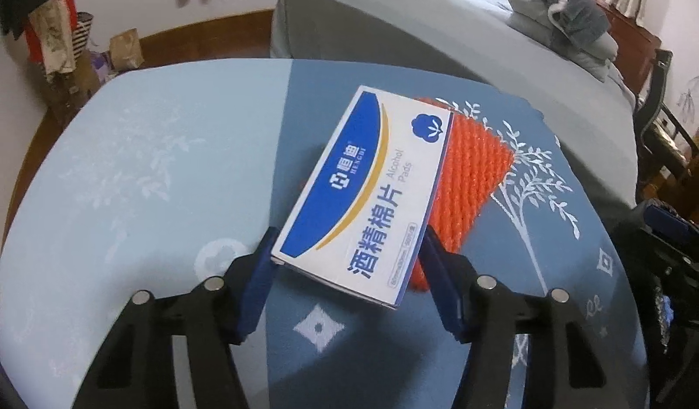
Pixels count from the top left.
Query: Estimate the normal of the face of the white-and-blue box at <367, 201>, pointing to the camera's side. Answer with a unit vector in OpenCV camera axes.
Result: (-0.03, -0.41, -0.91)
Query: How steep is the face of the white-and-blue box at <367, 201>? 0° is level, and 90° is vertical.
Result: 14 degrees
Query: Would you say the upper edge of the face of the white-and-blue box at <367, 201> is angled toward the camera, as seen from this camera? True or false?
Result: false
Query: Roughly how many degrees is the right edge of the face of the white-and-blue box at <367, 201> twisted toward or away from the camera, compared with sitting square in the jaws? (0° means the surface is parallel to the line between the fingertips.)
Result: toward by 3 degrees
